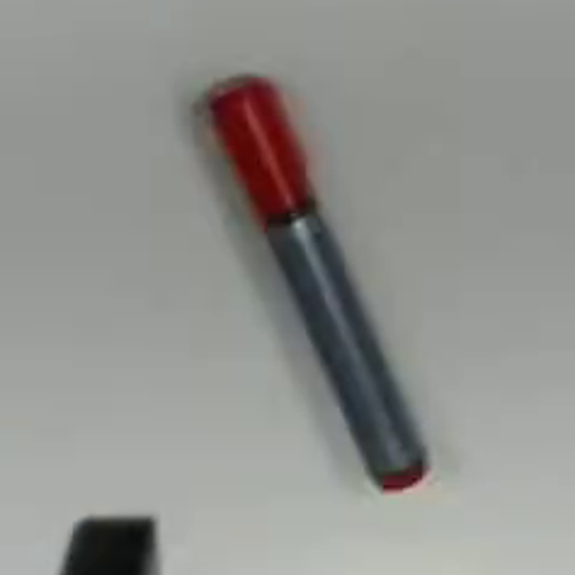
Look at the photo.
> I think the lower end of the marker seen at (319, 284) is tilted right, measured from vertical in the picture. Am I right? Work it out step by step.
Ends: lower (409, 488); upper (227, 78)
Result: yes
